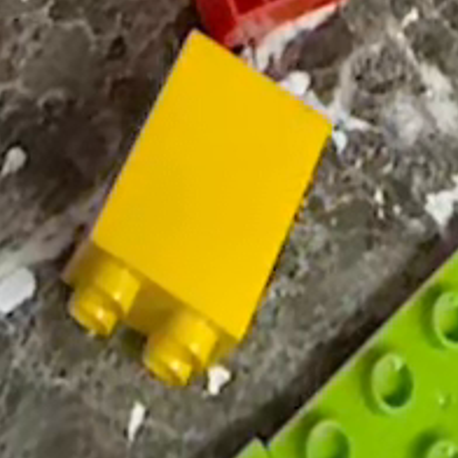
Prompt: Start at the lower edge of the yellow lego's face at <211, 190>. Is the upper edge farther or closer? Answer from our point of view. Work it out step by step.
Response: Normal (right, down, forward): (0.24, -0.20, -0.95)
Result: Farther

